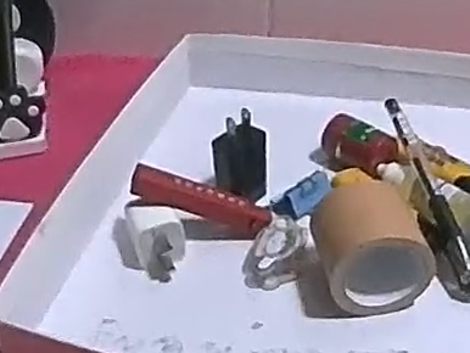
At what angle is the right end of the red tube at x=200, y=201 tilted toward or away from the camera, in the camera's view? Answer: 12° away
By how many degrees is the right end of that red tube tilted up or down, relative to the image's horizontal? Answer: 19° down
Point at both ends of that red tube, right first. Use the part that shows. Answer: x=269, y=224 and x=131, y=177
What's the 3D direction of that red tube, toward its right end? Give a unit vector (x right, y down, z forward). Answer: [0.92, 0.32, 0.24]
